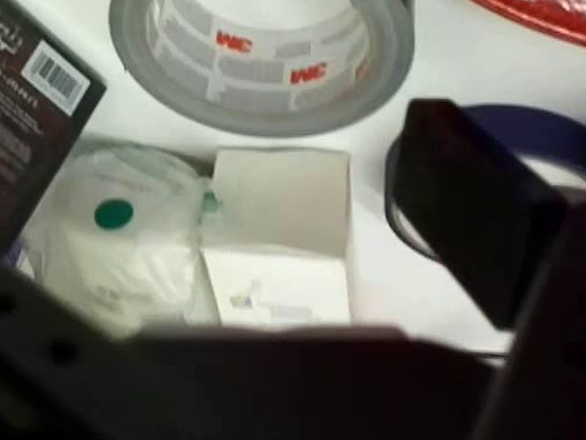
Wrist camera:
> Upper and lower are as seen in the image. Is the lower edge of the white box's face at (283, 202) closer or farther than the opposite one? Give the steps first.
Normal (right, down, forward): (-0.03, -0.59, -0.80)
Result: closer
